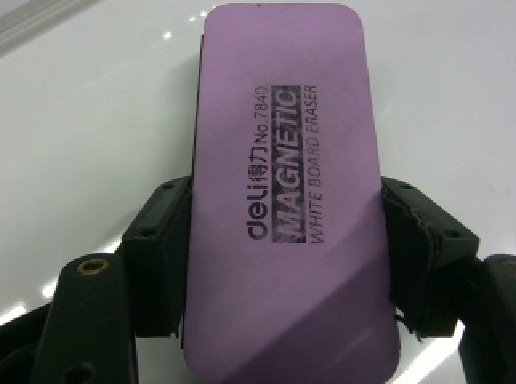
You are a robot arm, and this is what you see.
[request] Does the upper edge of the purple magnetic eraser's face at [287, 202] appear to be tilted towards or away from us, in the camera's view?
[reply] away
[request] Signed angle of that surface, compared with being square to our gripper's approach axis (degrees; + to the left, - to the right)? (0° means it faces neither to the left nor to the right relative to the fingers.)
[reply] 1
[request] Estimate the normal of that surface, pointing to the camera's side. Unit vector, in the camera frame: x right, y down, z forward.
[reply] x=0.01, y=-0.30, z=-0.95
